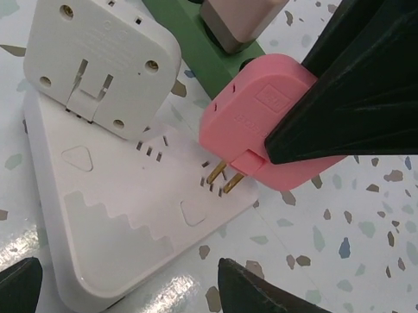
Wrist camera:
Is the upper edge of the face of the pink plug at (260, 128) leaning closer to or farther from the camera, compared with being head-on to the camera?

Closer

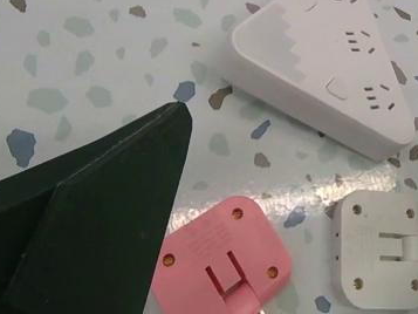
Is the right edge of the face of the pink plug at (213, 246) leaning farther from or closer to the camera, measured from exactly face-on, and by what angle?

Farther by 7 deg

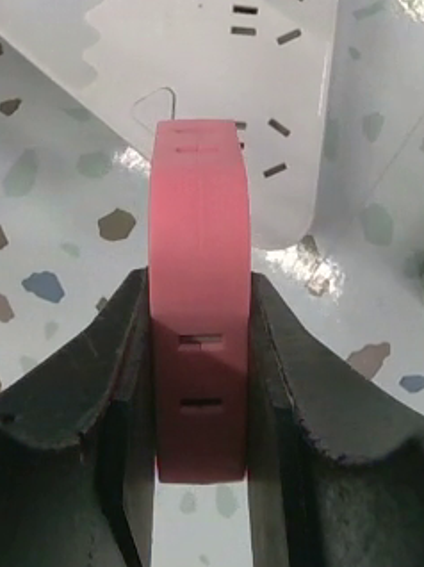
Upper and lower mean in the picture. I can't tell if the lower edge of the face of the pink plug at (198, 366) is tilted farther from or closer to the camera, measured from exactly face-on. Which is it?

Farther

